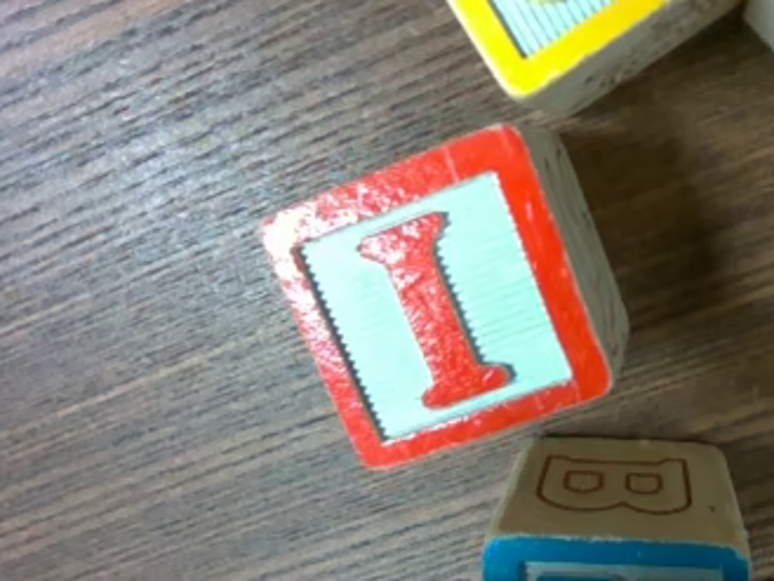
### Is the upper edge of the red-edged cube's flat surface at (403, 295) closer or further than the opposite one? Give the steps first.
Normal (right, down, forward): x=-0.35, y=0.20, z=-0.92
Result: closer

